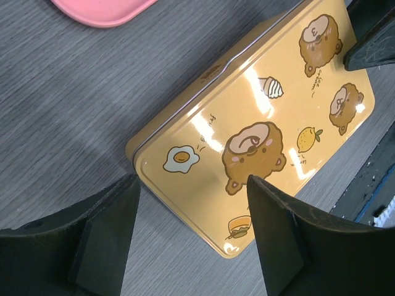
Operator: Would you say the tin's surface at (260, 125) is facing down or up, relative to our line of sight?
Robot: Down
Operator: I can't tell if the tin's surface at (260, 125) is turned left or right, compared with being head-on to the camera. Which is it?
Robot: Right
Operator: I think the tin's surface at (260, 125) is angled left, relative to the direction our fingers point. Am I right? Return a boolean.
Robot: False
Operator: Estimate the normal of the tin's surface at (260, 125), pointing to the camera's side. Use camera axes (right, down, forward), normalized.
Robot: (0.37, 0.23, -0.90)
